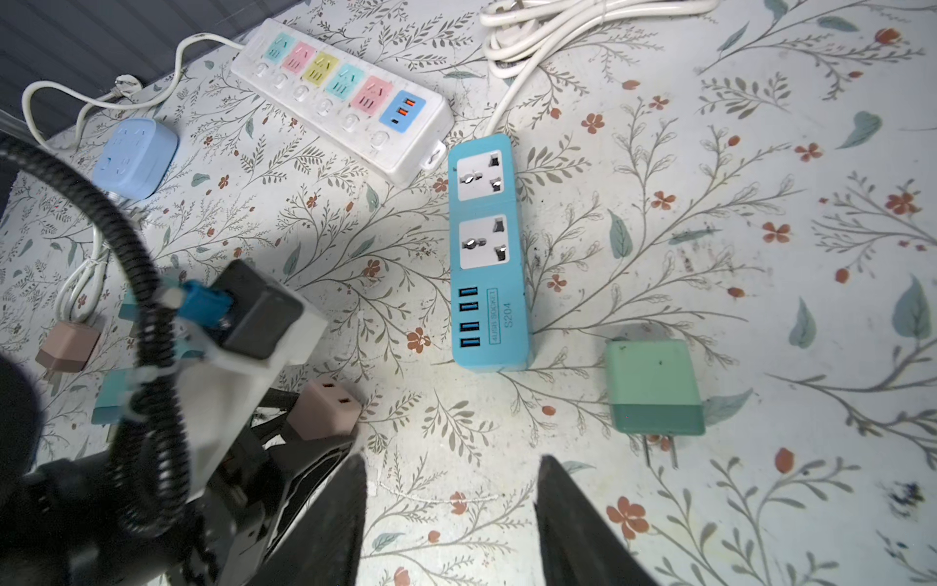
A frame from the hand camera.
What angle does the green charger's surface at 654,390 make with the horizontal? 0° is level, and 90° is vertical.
2°
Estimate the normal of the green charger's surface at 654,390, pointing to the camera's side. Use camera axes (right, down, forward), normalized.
(-0.29, -0.30, -0.91)
